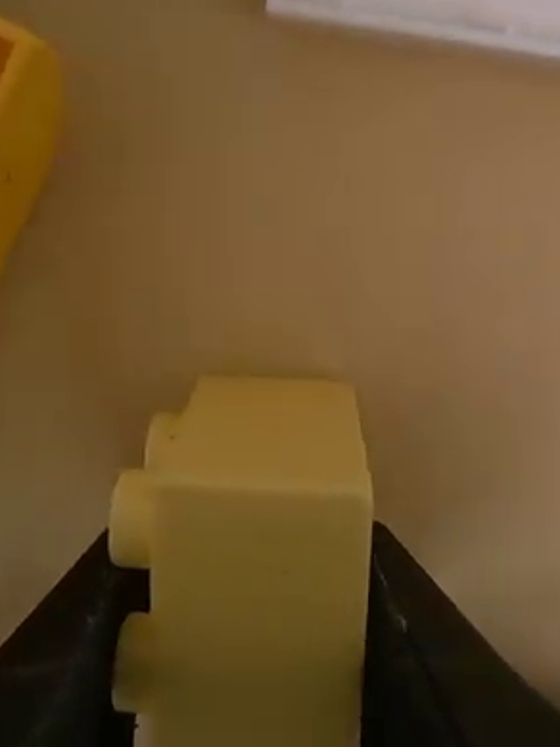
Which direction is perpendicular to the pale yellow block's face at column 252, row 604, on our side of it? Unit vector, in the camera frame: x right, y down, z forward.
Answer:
x=0.00, y=0.26, z=-0.96
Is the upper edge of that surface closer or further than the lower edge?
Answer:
Closer
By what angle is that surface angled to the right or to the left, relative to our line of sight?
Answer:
Left by 3°
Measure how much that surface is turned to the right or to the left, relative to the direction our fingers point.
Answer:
Left by 3°
